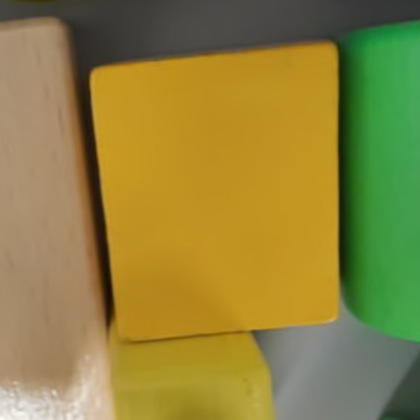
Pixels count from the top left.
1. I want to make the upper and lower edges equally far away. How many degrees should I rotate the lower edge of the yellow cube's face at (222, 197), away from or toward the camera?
turn it 12° toward the camera
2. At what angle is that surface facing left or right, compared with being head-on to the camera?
8° right
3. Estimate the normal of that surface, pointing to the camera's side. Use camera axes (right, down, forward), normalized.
(0.12, 0.23, -0.97)
